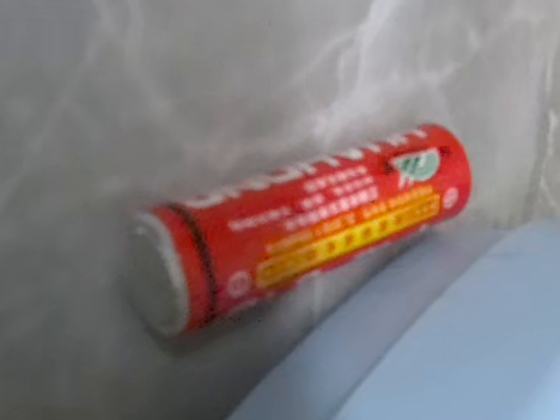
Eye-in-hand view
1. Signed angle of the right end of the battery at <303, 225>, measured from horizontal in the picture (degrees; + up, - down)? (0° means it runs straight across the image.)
23
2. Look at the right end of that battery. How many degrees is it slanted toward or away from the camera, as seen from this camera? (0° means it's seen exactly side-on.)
away by 38 deg
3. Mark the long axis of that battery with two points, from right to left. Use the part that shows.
<467, 156> and <131, 296>
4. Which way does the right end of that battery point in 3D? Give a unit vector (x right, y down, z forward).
[0.77, -0.29, 0.57]
